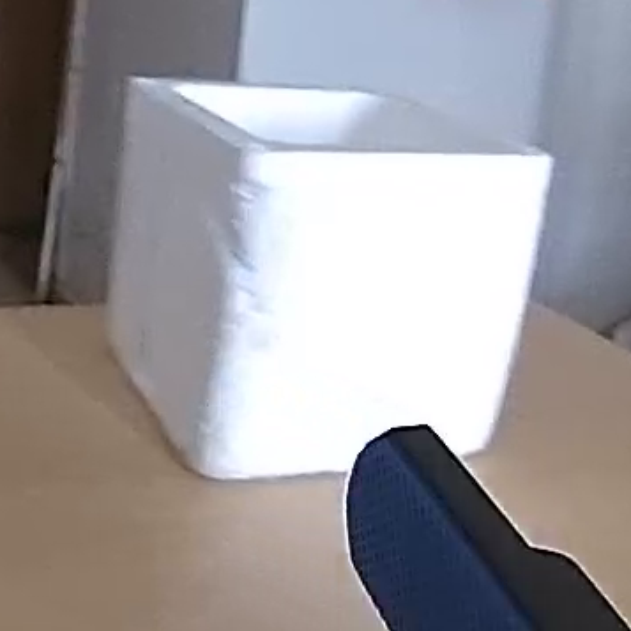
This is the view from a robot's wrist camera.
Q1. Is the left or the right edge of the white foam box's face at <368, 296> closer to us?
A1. left

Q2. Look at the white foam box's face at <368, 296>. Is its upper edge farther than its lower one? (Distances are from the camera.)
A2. no

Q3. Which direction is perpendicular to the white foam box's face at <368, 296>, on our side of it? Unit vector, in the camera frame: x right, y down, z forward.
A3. [0.43, 0.38, -0.82]

